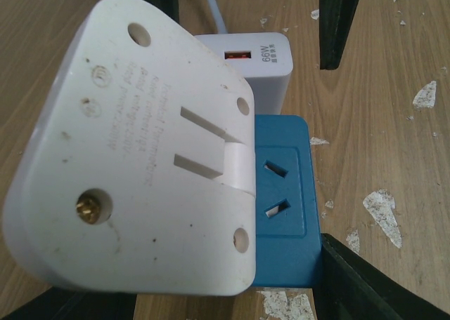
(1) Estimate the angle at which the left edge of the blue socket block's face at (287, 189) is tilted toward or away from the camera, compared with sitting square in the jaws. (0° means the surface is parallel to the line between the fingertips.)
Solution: 1° away from the camera
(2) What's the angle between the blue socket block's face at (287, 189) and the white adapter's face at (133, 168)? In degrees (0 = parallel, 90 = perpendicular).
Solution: 49°
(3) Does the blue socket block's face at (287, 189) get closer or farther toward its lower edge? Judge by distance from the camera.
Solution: closer
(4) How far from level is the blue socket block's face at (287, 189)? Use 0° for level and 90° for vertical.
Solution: 5°
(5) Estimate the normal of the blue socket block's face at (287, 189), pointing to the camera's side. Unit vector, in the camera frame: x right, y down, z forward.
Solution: (-0.03, -0.43, -0.90)
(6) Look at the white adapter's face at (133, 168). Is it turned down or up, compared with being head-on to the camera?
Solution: up
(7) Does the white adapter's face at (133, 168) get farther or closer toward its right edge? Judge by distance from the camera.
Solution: farther
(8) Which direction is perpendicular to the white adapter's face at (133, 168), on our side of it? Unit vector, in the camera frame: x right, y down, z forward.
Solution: (0.73, -0.22, -0.65)
